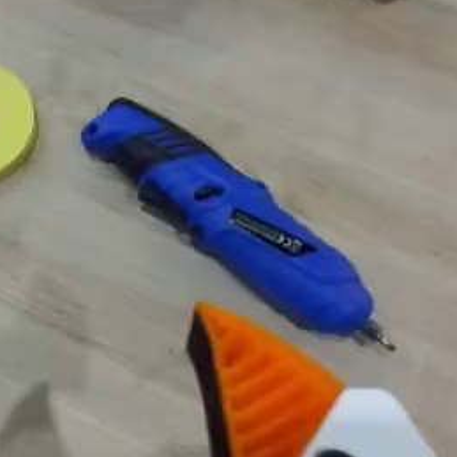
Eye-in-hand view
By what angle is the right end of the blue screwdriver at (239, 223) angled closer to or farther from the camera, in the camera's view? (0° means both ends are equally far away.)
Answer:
6° closer to the camera.
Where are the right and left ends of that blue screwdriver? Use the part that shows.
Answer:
(391, 352) and (101, 107)
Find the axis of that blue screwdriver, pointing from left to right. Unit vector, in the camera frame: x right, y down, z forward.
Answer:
(0.74, 0.66, -0.11)
